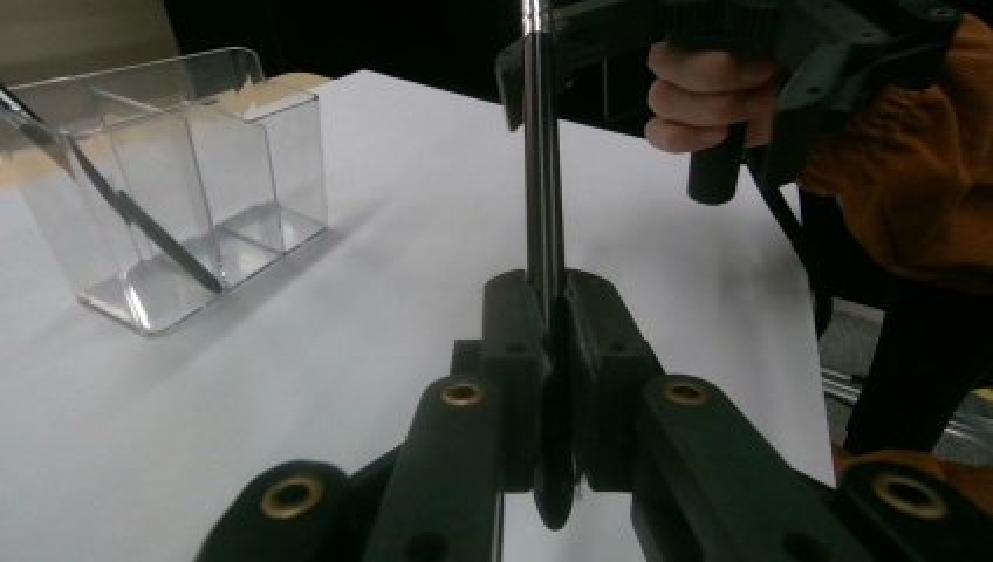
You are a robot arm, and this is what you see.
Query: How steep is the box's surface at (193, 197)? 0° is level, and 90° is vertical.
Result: 89°
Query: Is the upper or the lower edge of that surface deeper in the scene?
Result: lower
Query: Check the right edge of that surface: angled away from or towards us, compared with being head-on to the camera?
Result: away
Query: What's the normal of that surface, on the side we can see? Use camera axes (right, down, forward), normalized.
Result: (0.88, 0.37, -0.29)
